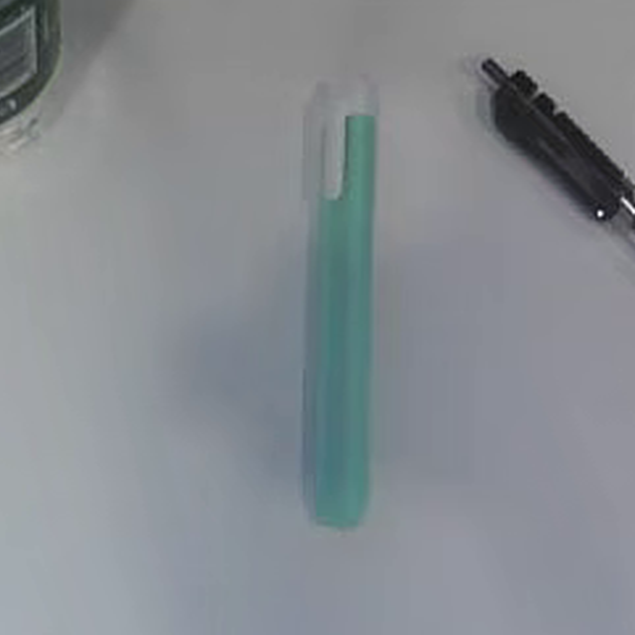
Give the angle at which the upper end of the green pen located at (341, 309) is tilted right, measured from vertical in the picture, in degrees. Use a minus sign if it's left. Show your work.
Ends: upper (347, 80); lower (335, 528)
Result: 1

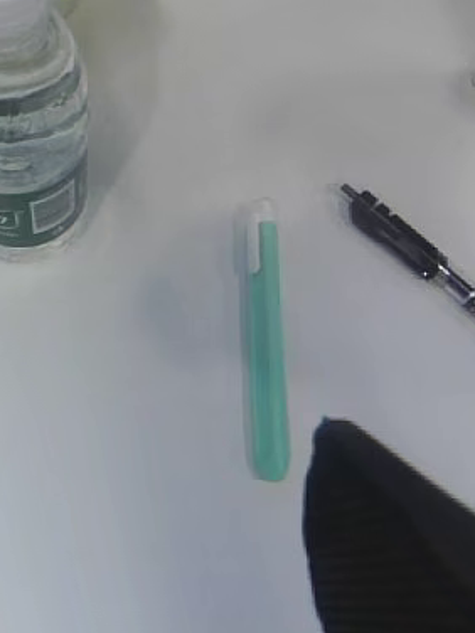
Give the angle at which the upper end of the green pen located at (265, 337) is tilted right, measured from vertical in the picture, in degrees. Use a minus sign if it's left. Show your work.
Ends: upper (259, 199); lower (272, 480)
Result: -3

